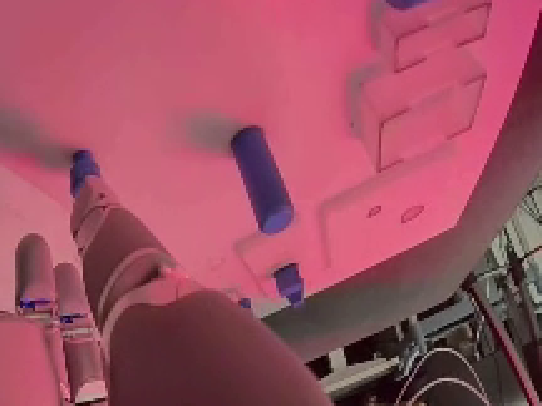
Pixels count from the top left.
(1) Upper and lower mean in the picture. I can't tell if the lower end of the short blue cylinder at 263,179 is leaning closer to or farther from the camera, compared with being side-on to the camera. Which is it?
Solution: closer
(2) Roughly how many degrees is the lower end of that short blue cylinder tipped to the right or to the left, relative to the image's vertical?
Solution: 22 degrees right
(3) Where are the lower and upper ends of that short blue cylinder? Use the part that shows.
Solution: 282,228 and 242,130
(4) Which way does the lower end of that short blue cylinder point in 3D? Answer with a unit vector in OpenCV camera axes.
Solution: (0.36, 0.77, -0.53)
